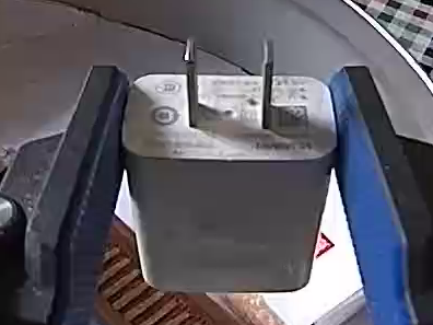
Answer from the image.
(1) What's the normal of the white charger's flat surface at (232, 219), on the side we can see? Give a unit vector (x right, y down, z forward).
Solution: x=-0.03, y=0.50, z=-0.87
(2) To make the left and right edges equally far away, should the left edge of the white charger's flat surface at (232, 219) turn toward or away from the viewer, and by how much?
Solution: turn it 1 deg toward the viewer
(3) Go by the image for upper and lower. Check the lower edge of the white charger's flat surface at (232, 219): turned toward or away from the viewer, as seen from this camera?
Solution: away from the viewer
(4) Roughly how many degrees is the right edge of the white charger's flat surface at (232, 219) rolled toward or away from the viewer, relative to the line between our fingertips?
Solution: 1 deg toward the viewer
